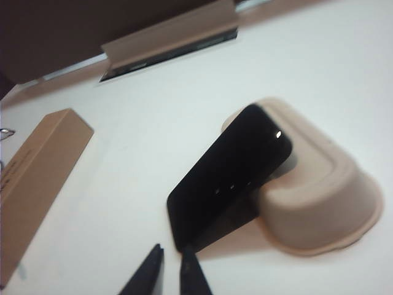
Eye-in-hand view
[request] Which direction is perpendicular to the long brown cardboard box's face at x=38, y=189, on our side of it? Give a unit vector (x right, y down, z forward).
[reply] x=0.89, y=-0.15, z=-0.43
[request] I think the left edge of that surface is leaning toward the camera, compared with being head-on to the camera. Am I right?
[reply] yes
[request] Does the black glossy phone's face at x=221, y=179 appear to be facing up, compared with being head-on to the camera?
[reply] yes
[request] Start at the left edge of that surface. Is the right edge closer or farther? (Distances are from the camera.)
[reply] closer
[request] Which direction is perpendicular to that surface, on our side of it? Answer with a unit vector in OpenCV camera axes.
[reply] x=-0.76, y=-0.38, z=-0.52
